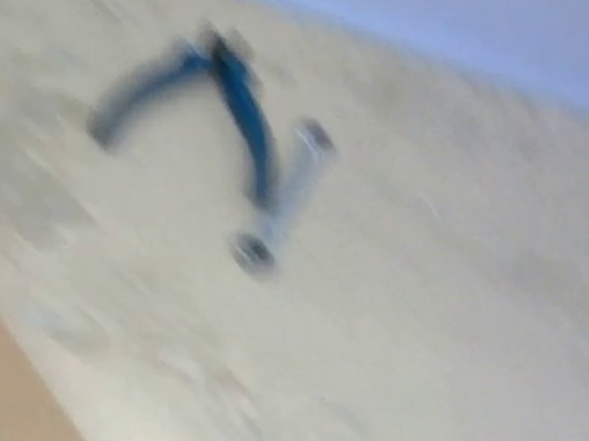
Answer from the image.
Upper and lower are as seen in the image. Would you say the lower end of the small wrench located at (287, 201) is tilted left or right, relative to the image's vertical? Left.
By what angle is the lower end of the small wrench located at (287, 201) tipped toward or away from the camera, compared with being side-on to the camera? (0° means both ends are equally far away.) 49° toward the camera.
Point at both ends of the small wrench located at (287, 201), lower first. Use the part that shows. (247, 271) and (329, 127)
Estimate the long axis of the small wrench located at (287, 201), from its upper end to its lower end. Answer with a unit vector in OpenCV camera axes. x=-0.30, y=0.60, z=-0.74
